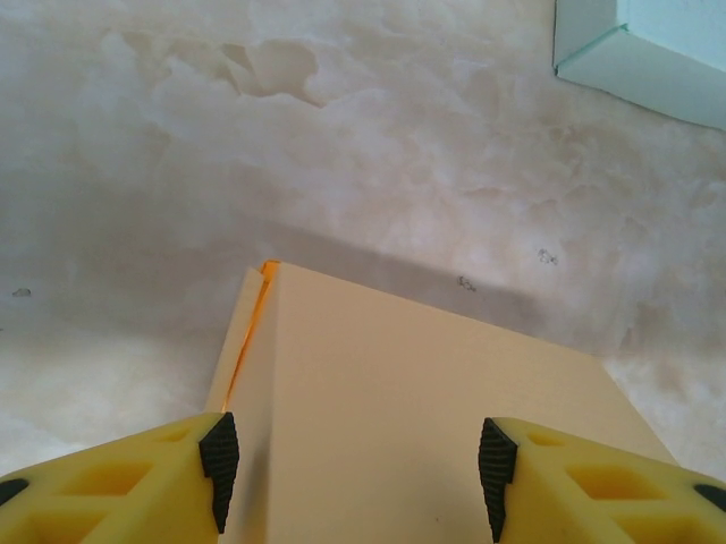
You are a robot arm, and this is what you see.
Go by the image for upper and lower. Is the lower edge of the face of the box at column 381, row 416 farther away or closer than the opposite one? Closer
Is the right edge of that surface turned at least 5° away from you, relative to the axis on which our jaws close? Yes
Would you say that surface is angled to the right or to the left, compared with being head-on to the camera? To the right
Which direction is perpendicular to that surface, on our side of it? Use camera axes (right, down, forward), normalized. x=0.44, y=-0.74, z=-0.51
